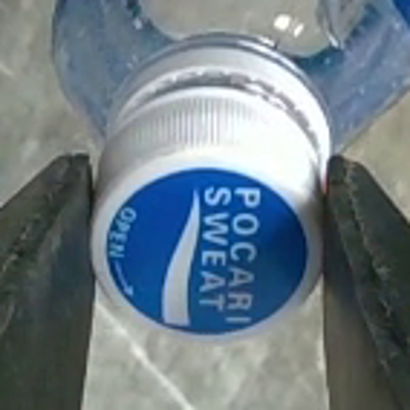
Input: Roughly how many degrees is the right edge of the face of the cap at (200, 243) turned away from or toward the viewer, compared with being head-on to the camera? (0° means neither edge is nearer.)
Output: Toward the viewer by 1 deg.
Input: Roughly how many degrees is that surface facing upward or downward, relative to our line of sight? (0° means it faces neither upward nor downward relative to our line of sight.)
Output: Downward by 30 deg.
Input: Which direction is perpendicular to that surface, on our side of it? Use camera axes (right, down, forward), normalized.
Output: [-0.01, 0.47, -0.89]
